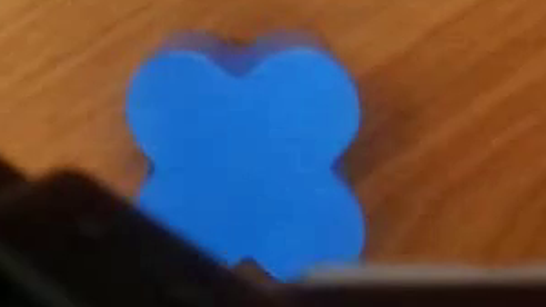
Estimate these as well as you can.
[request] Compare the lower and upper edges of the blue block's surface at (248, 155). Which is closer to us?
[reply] upper
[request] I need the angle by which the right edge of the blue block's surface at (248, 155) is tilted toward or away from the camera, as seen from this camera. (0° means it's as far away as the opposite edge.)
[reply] 4° toward
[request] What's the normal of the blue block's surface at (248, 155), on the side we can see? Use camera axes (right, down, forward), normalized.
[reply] x=-0.04, y=0.14, z=-0.99
